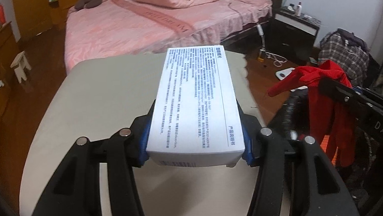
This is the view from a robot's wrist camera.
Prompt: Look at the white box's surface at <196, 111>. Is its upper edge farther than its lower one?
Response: Yes

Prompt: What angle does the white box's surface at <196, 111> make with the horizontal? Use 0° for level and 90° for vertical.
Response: 5 degrees

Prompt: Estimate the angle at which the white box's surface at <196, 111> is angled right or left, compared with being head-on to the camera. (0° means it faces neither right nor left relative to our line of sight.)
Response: 2 degrees left

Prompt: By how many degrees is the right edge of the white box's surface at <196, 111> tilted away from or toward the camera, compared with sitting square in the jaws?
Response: 3 degrees toward the camera

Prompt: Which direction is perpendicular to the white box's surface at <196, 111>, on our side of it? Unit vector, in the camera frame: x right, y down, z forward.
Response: [-0.05, -0.56, -0.83]

